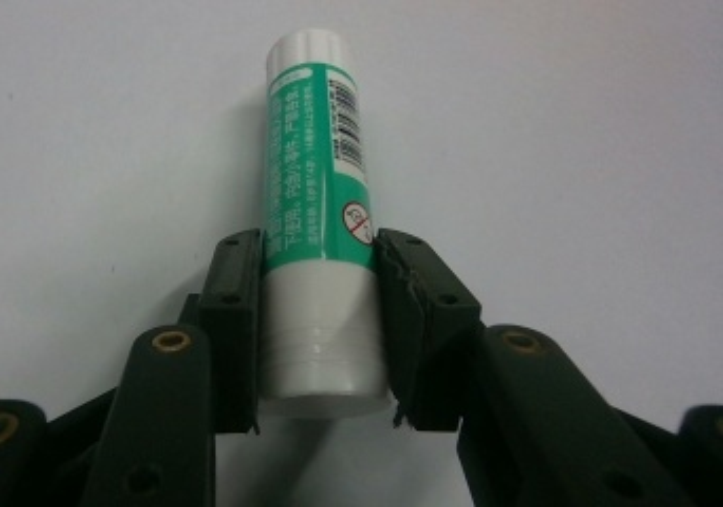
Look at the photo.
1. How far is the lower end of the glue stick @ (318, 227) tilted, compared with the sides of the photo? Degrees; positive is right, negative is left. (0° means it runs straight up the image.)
2
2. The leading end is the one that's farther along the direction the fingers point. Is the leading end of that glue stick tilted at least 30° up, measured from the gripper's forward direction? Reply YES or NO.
YES
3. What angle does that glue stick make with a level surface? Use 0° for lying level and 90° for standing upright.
1°.
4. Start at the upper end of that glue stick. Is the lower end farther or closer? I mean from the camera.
Closer.
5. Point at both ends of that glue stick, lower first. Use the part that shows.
(324, 417) and (312, 29)
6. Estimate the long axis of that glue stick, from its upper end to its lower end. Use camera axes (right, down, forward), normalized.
[0.07, 0.90, -0.44]
